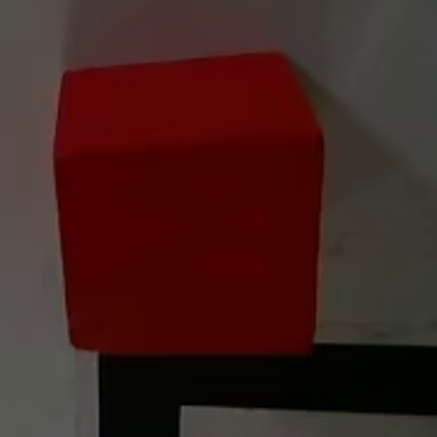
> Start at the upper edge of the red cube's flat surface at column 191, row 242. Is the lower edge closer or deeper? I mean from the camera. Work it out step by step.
Normal (right, down, forward): (0.09, 0.42, -0.90)
Result: Deeper.
